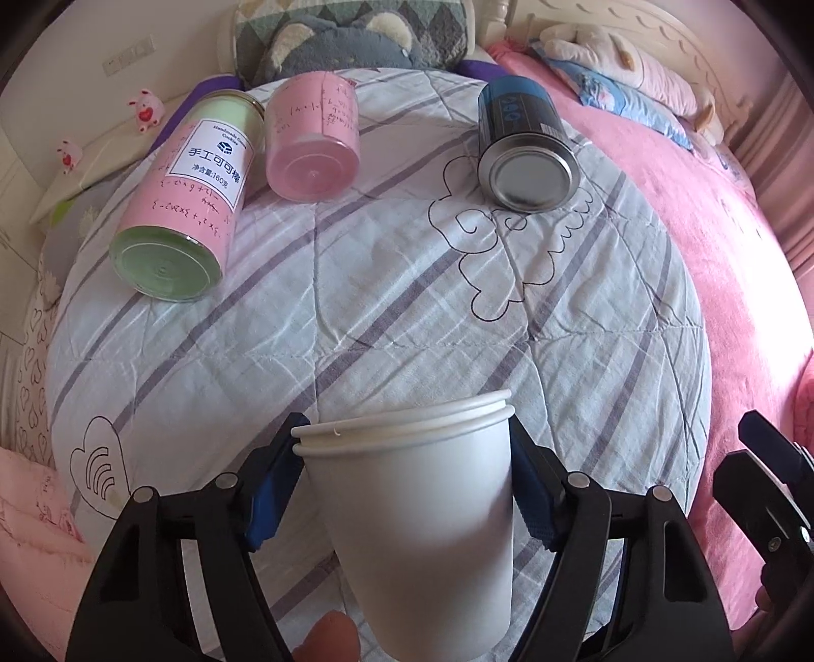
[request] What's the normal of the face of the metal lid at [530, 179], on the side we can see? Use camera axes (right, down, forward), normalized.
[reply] x=-0.17, y=0.88, z=-0.44
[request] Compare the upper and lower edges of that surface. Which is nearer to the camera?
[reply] The upper edge.
